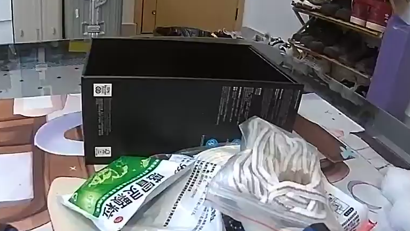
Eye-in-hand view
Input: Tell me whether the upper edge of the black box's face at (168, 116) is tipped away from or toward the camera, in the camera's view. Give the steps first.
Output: Normal (right, down, forward): x=0.22, y=0.44, z=-0.87
Result: toward the camera
